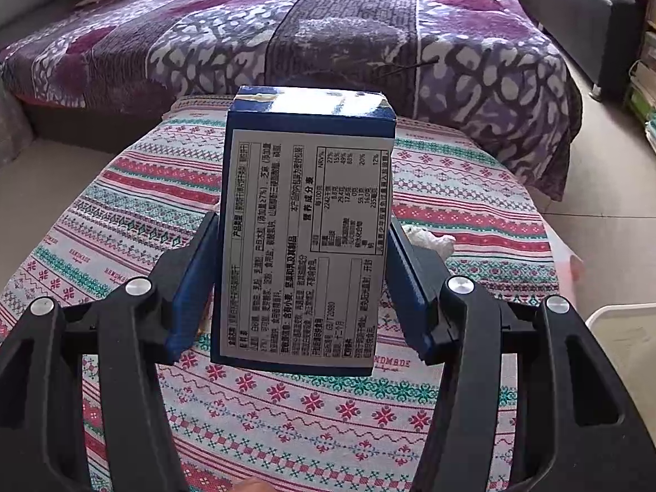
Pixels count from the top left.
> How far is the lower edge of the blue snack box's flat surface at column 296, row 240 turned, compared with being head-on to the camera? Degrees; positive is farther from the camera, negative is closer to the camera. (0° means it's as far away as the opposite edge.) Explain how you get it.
Normal (right, down, forward): [0.04, 0.11, -0.99]
Result: 5
